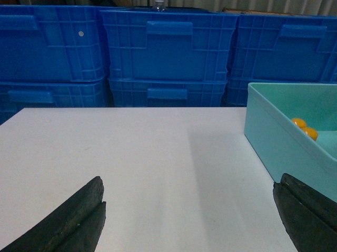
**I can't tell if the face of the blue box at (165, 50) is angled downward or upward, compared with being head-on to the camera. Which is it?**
downward

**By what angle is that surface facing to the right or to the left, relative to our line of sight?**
to the left by 1 degree

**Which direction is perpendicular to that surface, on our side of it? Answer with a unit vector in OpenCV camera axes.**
x=0.00, y=0.53, z=-0.85

